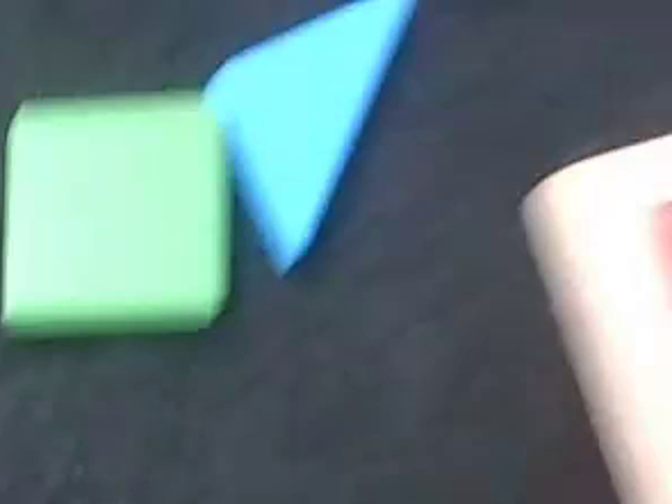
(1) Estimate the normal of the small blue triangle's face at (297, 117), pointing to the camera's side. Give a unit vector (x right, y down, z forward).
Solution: (0.17, -0.36, -0.92)
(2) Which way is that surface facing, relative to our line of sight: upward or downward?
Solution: Up.
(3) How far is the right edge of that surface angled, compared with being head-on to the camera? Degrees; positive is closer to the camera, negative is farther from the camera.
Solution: -8
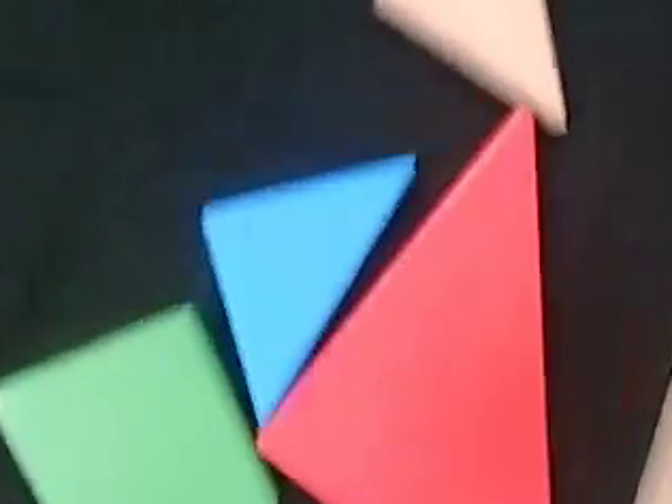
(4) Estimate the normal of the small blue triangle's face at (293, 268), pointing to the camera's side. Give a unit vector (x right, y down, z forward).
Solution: (-0.05, 0.07, -1.00)
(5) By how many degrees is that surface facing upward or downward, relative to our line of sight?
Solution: 5 deg down.
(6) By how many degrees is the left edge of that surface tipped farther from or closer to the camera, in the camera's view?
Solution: 5 deg farther.
